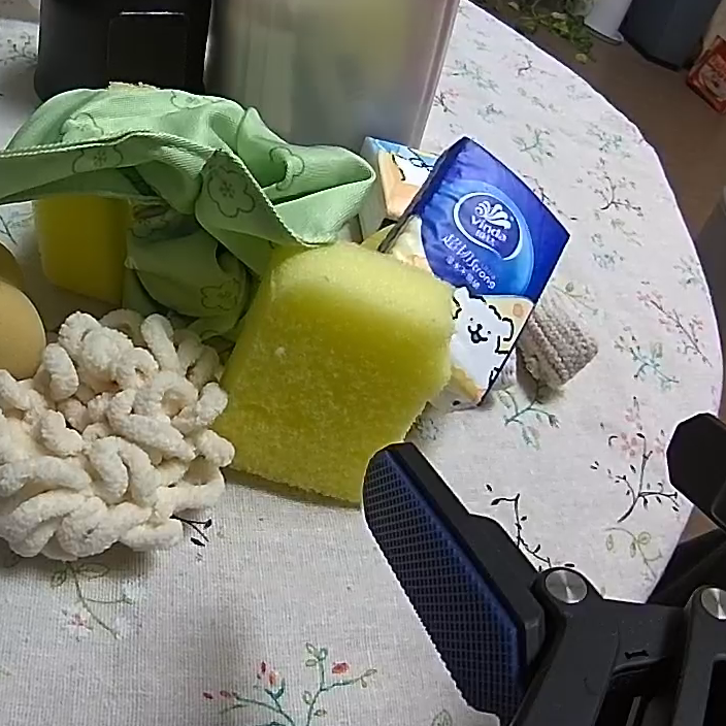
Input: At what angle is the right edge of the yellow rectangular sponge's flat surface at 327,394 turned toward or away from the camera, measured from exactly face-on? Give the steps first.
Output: Normal (right, down, forward): (0.10, 0.60, -0.80)
Result: 4 degrees away.
